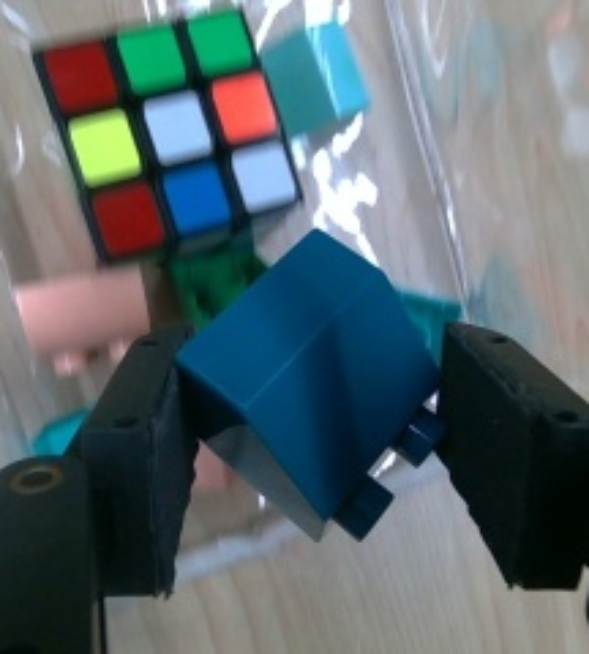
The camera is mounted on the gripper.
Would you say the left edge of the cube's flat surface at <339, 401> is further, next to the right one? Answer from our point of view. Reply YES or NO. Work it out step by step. Normal (right, down, forward): [0.50, 0.15, -0.85]
Result: NO
